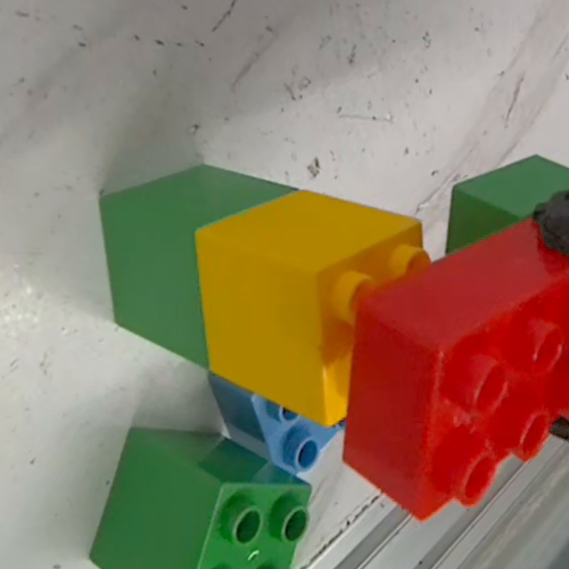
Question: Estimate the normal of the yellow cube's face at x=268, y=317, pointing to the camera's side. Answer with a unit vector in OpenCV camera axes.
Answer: x=-0.73, y=0.32, z=-0.60

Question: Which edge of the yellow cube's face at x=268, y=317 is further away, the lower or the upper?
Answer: Lower

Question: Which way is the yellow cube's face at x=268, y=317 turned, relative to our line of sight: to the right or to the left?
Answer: Left

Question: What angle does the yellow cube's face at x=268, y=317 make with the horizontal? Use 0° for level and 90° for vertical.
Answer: 90 degrees

